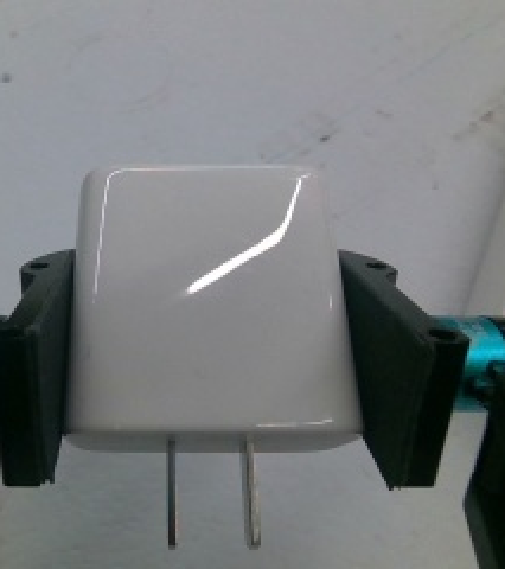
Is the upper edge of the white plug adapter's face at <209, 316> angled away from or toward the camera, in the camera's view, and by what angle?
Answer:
away by 23°
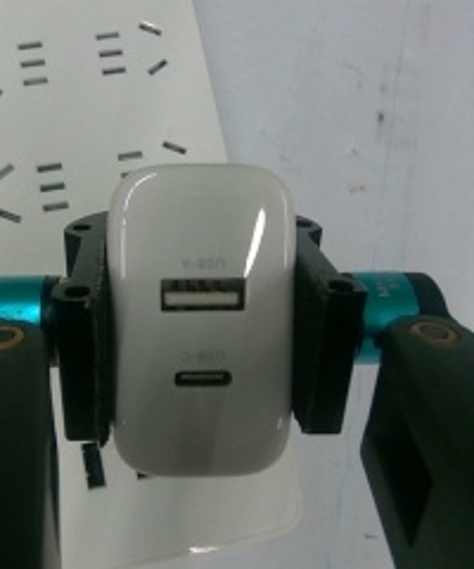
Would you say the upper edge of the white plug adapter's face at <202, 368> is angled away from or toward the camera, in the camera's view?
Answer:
toward
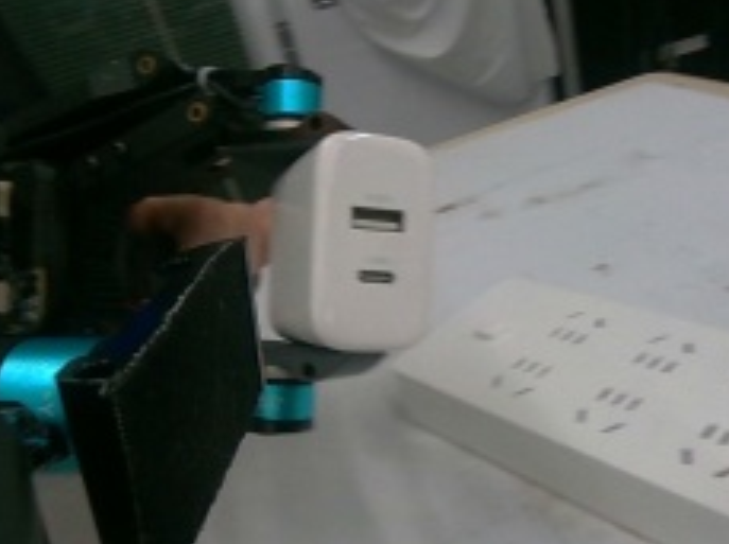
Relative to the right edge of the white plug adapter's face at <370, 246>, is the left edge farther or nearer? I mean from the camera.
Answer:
nearer
